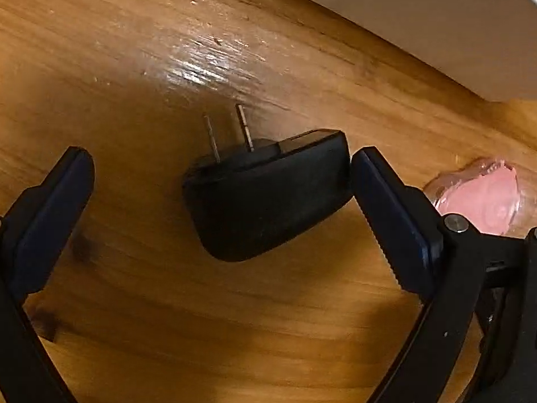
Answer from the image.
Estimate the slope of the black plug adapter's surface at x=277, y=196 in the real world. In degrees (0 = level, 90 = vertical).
9°.

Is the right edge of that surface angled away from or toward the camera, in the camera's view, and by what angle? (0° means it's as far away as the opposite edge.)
Away by 26°.

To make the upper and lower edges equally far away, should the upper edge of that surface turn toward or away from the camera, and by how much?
Turn it away from the camera by 17°.

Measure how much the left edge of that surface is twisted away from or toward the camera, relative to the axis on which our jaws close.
Toward by 15°.

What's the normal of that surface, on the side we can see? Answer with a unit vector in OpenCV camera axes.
(0.40, 0.27, -0.88)

